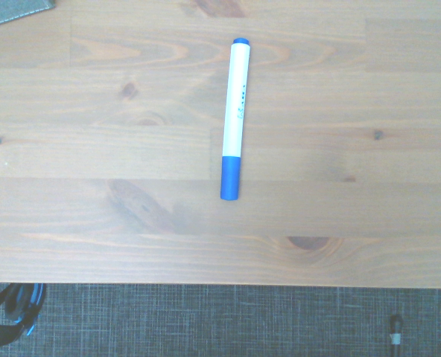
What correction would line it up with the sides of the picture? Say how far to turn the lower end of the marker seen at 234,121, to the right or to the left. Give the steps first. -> Ends: lower 228,200; upper 240,38
Result: turn it right by 4°
